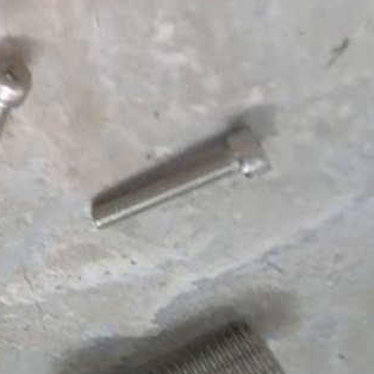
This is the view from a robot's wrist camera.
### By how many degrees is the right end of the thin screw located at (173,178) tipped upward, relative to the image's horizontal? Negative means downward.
23

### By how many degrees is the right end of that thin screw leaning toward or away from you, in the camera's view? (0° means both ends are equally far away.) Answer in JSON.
{"direction": "toward", "degrees": 5}

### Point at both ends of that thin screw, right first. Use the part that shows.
(260,141) and (89,214)

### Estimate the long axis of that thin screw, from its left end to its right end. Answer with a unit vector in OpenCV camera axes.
(0.91, -0.41, -0.08)

